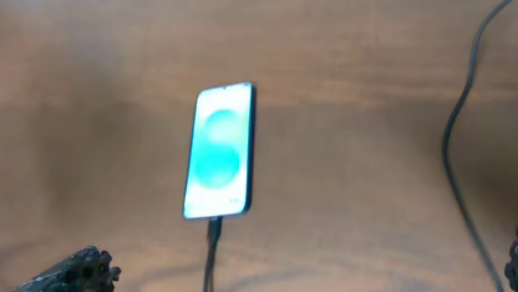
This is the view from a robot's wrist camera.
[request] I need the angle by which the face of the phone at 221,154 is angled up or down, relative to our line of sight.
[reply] Up by 26°.
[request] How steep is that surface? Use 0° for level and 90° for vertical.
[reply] 2°.
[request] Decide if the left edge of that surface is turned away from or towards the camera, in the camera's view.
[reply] Away from the camera.
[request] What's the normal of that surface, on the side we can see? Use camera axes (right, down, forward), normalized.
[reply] x=-0.36, y=-0.41, z=-0.84
